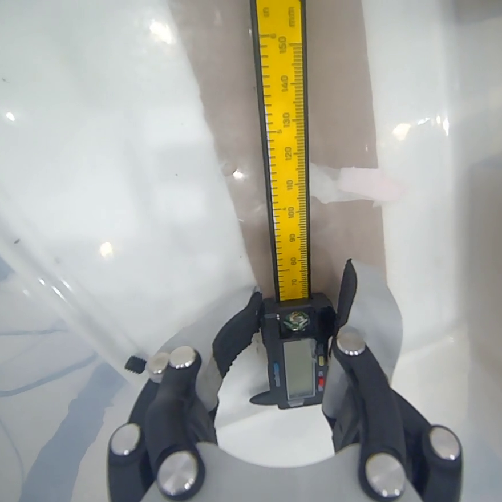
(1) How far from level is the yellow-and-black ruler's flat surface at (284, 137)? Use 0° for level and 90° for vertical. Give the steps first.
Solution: Normal (right, down, forward): [0.02, 0.37, -0.93]
Up: [0.06, 0.38, -0.93]
Result: 2 deg
